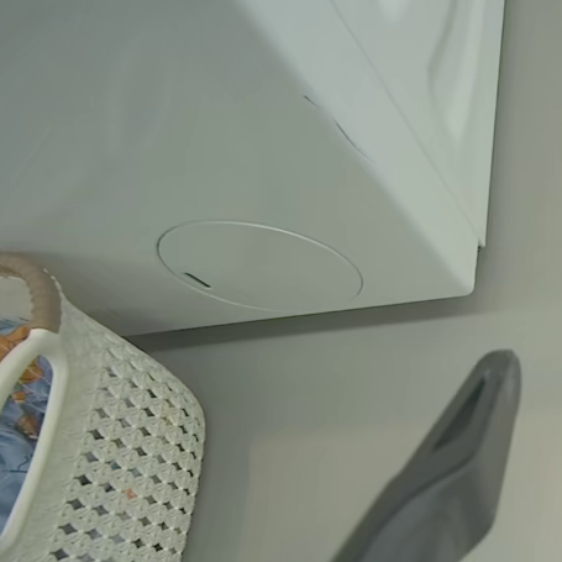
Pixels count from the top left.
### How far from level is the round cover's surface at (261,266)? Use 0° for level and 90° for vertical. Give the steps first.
Normal (right, down, forward): x=-0.16, y=0.86, z=-0.48
Up: x=-0.54, y=-0.55, z=-0.64
Result: 86 degrees

